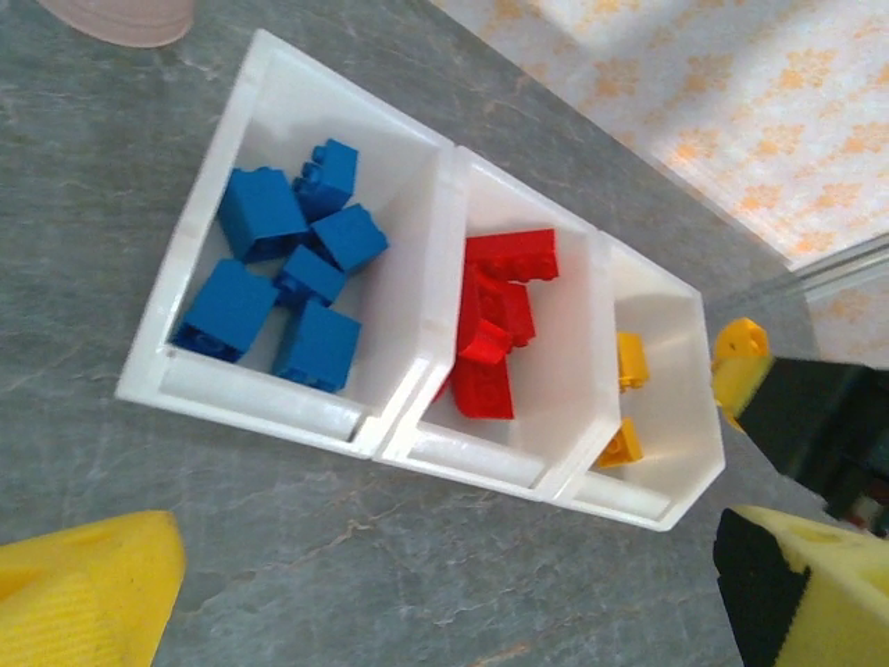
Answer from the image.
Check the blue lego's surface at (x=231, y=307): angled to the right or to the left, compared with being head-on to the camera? To the right
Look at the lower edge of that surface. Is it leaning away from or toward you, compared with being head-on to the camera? Toward me
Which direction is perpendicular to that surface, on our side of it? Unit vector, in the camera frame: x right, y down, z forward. x=0.57, y=-0.32, z=-0.76
